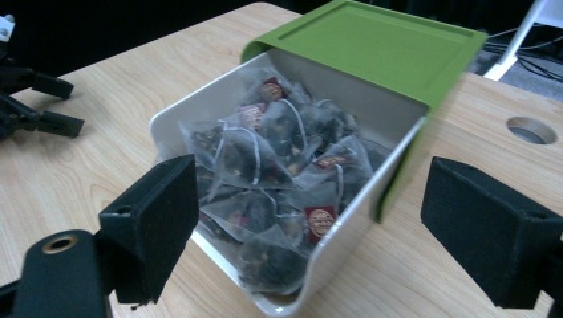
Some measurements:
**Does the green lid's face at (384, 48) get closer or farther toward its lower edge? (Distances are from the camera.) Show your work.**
Normal (right, down, forward): x=-0.01, y=-0.70, z=-0.71
Result: closer

